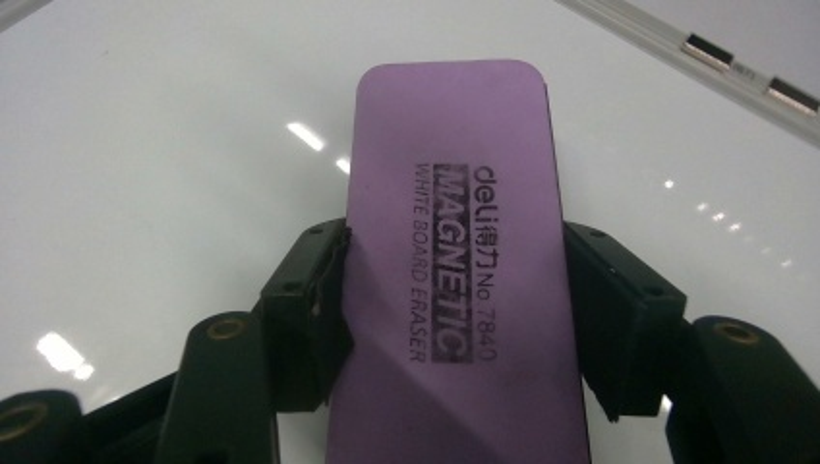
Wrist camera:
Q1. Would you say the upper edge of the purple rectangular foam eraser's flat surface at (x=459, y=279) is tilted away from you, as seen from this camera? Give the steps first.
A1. Normal (right, down, forward): [-0.09, -0.32, -0.94]
Result: yes

